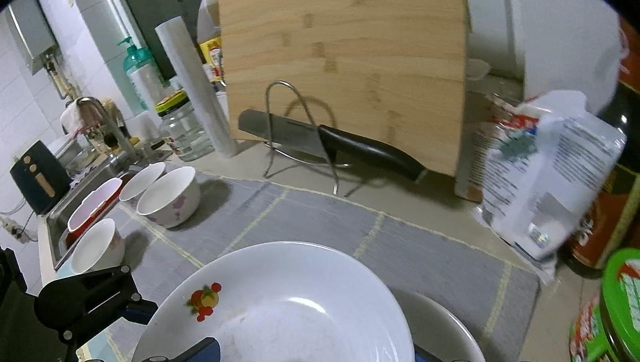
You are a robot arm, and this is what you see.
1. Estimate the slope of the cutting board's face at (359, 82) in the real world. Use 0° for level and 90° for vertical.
71°
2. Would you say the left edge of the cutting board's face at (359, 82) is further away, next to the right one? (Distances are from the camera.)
yes
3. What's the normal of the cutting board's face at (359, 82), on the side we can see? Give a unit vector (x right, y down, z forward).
(-0.62, 0.27, -0.74)
